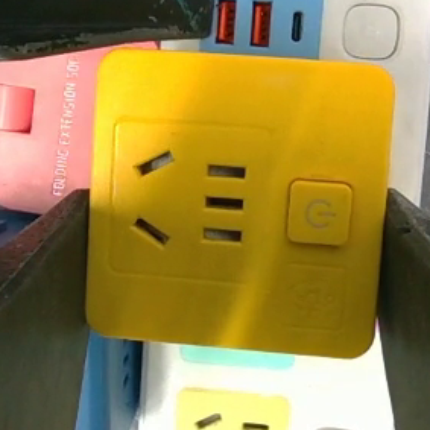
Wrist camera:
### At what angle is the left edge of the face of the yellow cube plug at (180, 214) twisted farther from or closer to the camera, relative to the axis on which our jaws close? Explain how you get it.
Normal (right, down, forward): (-0.11, 0.15, -0.98)
Line between the fingertips: (1.00, 0.00, -0.04)
Result: 4 degrees farther from the camera

